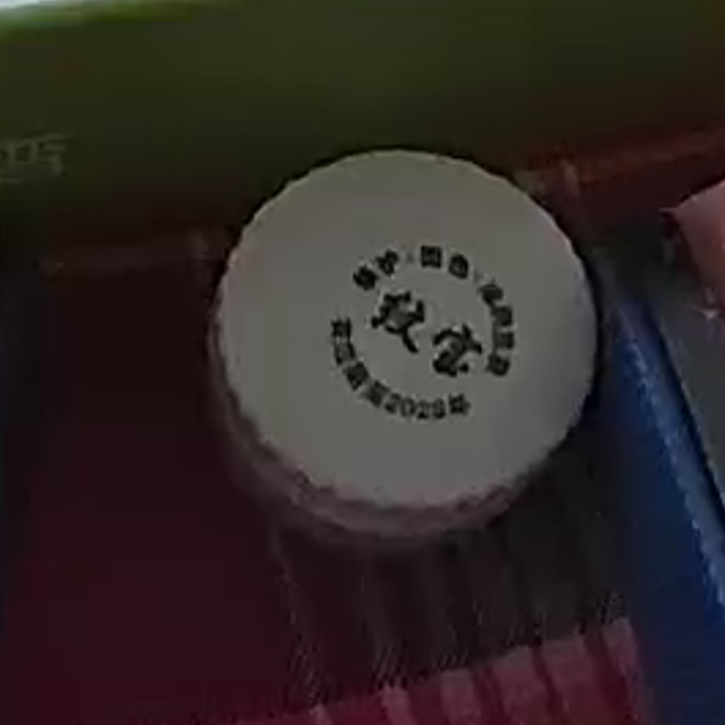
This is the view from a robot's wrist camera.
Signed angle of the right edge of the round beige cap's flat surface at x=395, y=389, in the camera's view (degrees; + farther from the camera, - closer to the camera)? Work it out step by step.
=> Normal (right, down, forward): [0.11, -0.23, -0.97]
Result: 8
